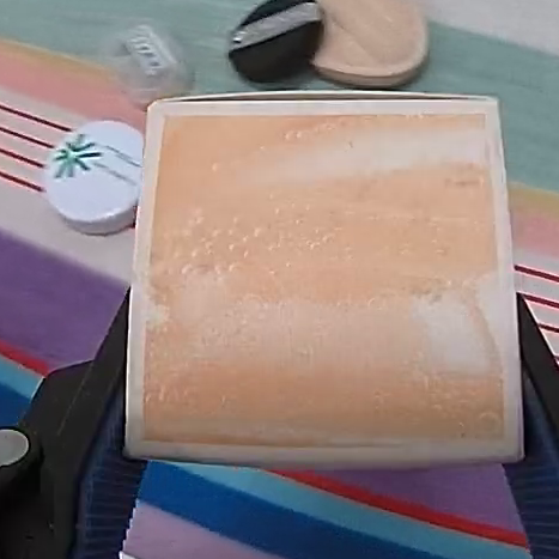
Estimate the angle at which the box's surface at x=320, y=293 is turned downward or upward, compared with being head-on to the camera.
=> 10° up
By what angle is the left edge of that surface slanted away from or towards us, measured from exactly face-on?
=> 3° away
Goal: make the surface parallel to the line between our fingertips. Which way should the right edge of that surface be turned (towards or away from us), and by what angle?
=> Turn it 3° away from us
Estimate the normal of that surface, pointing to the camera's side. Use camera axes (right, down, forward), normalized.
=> (-0.10, -0.19, -0.98)
